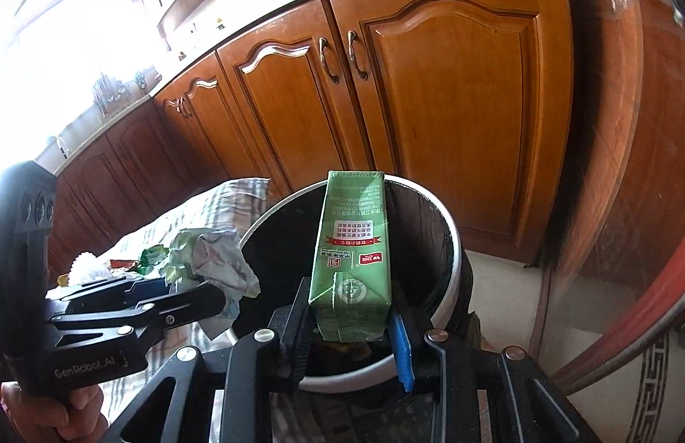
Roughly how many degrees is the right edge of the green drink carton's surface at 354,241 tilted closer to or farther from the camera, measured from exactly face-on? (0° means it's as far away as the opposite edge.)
1° closer
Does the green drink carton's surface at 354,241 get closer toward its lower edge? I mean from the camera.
yes
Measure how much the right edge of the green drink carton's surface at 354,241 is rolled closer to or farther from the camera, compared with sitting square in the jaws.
2° closer
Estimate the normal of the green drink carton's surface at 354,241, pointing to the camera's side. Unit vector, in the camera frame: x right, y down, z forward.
x=-0.05, y=-0.67, z=-0.74
